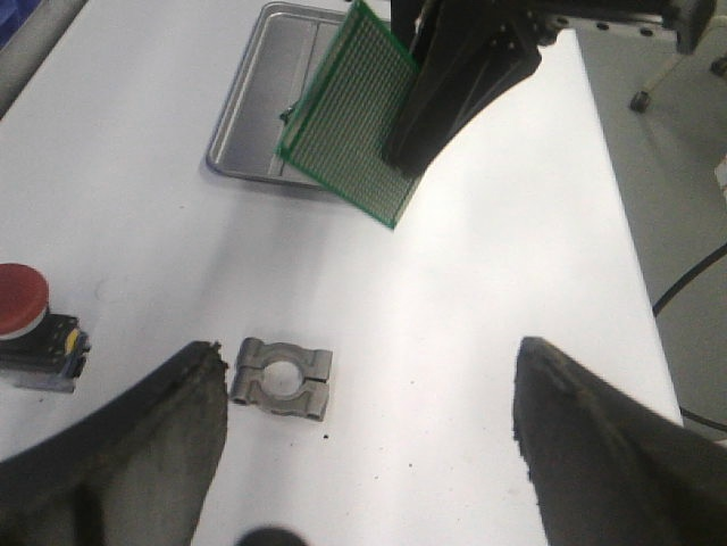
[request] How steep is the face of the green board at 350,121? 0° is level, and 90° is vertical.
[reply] 70°
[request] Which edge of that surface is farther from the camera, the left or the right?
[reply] right
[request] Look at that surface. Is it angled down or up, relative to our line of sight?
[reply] down
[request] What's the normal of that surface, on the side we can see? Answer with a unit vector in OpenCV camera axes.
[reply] x=0.67, y=0.41, z=-0.62
